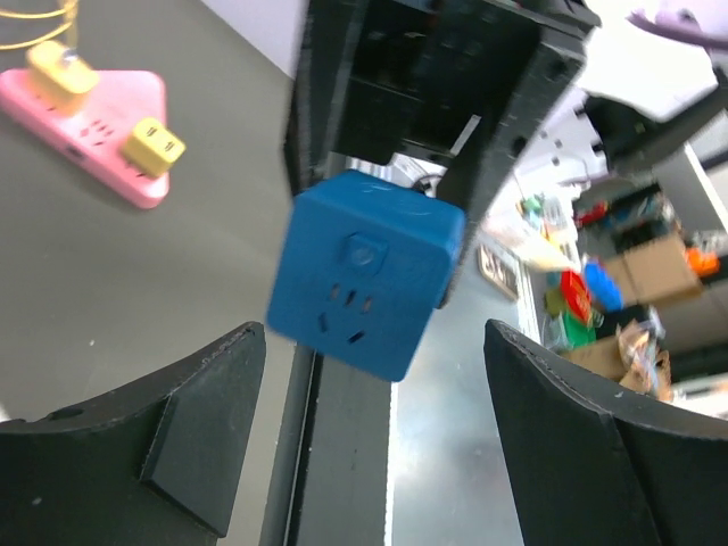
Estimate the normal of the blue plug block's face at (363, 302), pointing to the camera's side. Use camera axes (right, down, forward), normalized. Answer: x=-0.25, y=0.34, z=-0.91
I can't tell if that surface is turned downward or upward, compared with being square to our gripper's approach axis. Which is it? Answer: up
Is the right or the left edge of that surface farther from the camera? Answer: left
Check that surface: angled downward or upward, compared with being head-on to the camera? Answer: down
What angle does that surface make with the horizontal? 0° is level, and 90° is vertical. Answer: 75°
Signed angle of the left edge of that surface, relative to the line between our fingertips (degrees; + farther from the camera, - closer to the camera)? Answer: 13
